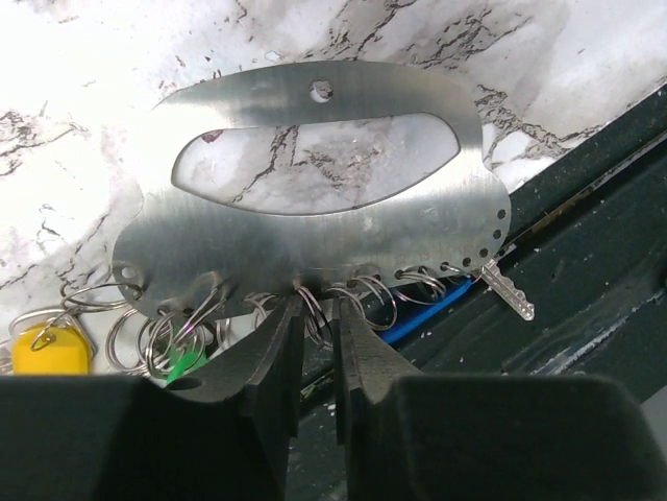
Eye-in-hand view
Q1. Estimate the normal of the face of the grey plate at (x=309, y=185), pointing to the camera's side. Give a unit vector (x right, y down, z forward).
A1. x=0.23, y=0.25, z=-0.94

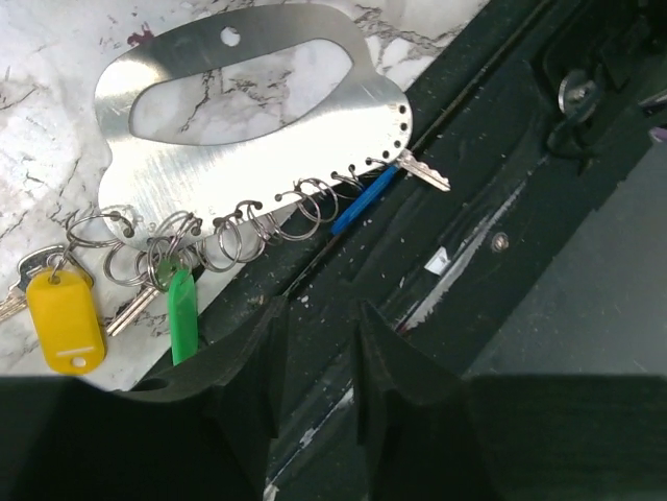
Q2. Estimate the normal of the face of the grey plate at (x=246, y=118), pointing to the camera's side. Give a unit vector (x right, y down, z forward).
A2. x=0.37, y=0.20, z=-0.91

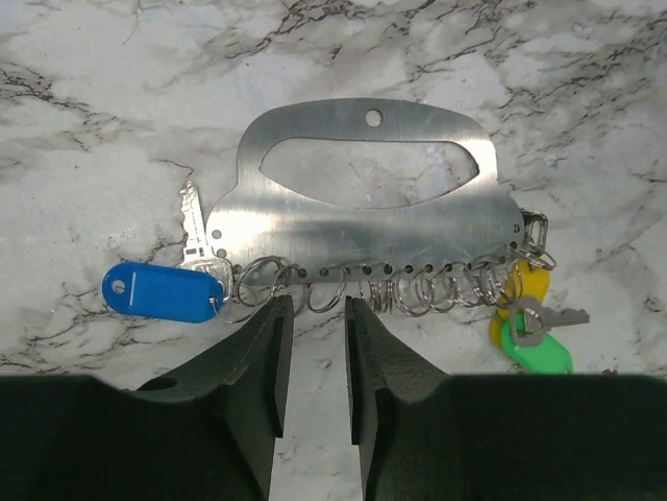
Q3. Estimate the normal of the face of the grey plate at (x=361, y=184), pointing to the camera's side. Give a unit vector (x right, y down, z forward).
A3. x=0.18, y=0.03, z=-0.98

